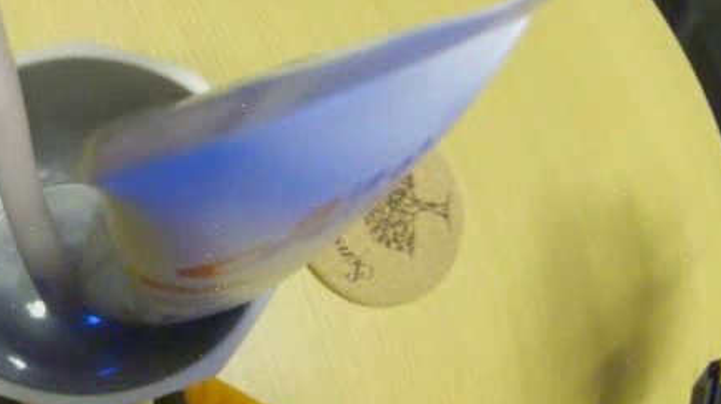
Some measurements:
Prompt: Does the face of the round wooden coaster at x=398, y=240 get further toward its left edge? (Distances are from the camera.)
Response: nope

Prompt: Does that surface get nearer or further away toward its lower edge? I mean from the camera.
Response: nearer

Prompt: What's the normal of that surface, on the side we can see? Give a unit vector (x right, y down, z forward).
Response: [0.52, -0.21, -0.83]

